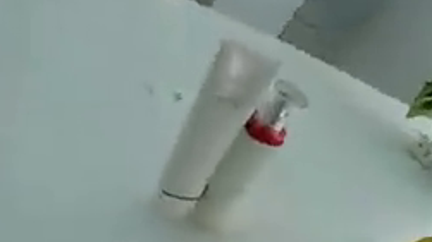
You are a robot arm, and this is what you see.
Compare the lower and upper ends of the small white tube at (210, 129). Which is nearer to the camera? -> the upper end
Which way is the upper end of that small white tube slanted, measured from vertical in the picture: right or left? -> right
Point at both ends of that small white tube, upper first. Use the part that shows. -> (256, 49) and (168, 212)
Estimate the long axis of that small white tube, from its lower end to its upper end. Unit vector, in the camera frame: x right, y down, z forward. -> (0.45, -0.80, -0.40)
